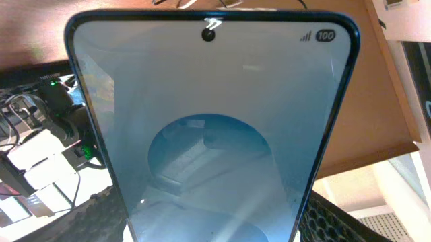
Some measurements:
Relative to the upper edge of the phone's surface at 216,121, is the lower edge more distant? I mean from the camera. yes
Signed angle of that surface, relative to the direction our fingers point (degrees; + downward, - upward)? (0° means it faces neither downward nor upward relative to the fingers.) 1
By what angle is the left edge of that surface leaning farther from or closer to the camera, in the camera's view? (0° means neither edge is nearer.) 2° farther from the camera
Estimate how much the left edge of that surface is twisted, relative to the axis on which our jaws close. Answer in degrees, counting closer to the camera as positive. -2
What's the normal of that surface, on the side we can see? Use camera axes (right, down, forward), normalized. (-0.03, 0.45, -0.89)
